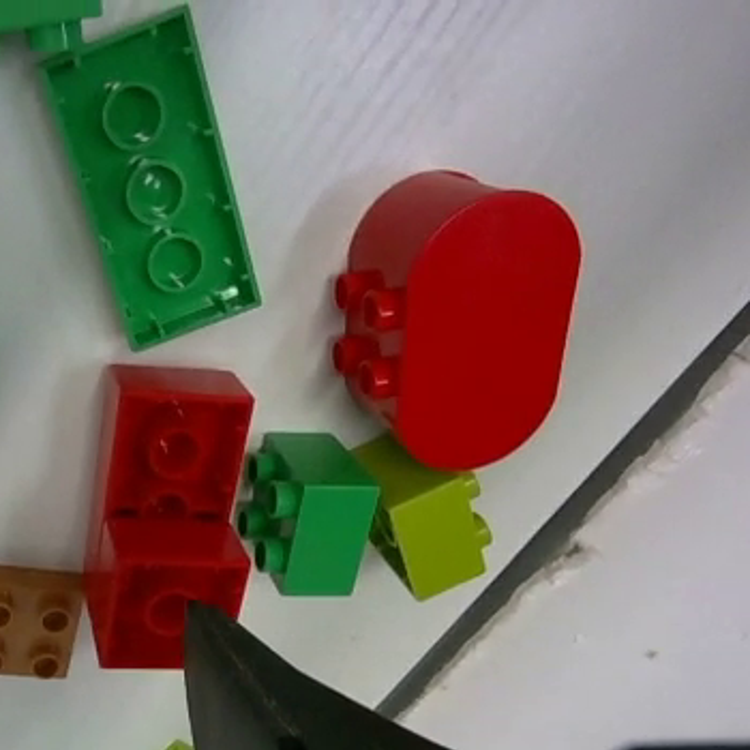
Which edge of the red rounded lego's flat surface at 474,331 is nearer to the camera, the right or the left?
Left

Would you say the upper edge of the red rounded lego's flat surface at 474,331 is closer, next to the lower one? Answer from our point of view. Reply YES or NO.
YES

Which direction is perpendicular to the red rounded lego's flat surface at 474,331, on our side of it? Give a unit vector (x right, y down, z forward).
x=0.39, y=0.34, z=-0.85

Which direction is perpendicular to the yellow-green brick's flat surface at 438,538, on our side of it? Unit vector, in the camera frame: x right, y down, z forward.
x=0.42, y=0.33, z=-0.85

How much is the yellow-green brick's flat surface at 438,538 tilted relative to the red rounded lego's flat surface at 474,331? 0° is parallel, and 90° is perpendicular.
1°

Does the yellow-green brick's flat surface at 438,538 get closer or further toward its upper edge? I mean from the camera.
Closer

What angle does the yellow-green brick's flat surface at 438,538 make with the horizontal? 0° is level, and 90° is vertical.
1°

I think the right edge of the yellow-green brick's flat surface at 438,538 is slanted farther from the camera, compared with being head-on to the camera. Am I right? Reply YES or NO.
YES

